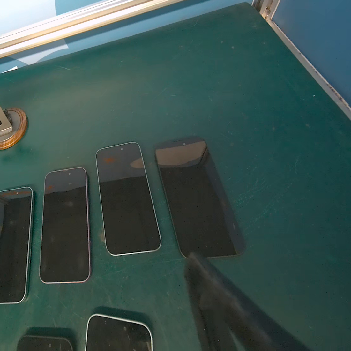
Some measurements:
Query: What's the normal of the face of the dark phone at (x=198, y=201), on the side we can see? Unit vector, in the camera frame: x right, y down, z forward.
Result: (0.09, -0.39, -0.92)
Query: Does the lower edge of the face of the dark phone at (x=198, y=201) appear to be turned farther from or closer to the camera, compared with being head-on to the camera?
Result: Closer.
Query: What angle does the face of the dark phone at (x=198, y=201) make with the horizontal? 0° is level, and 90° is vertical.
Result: 0°.
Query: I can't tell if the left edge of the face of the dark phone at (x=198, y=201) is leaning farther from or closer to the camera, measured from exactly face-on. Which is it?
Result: Closer.
